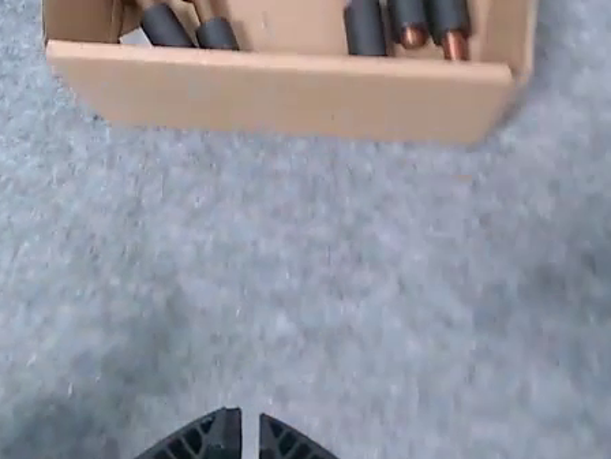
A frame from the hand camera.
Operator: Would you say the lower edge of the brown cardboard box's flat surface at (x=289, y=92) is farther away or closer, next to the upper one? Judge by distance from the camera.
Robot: Farther away.
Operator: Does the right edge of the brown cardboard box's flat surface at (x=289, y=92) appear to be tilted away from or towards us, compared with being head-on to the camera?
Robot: Towards us.
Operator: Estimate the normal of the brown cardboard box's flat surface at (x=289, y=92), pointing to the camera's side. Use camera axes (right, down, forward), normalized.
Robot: x=-0.10, y=0.97, z=-0.22
